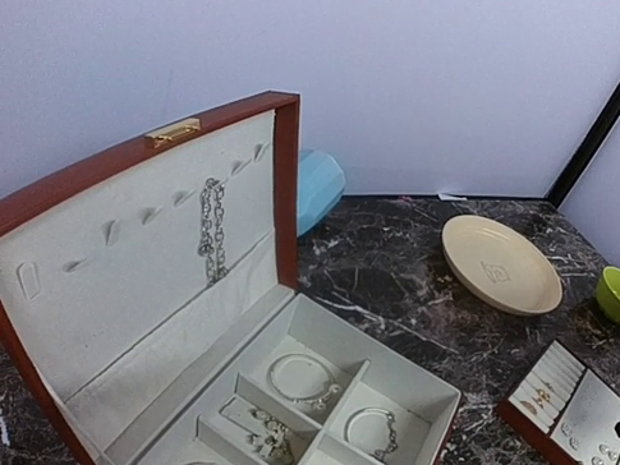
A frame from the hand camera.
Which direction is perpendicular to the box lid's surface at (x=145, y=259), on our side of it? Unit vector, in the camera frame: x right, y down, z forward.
[0.85, 0.28, -0.44]
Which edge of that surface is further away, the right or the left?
Right
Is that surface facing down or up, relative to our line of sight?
Down
